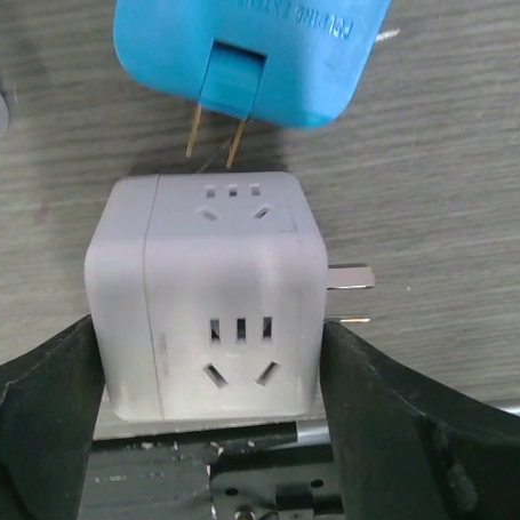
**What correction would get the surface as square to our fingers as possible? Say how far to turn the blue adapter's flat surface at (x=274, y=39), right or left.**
turn it right by 2 degrees

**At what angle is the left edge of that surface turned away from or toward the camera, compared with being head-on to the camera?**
toward by 3 degrees

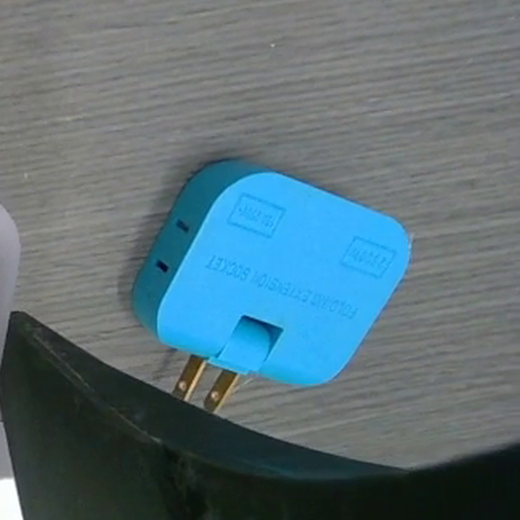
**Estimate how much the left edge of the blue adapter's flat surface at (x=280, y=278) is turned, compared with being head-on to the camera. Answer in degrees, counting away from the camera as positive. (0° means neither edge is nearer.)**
-36

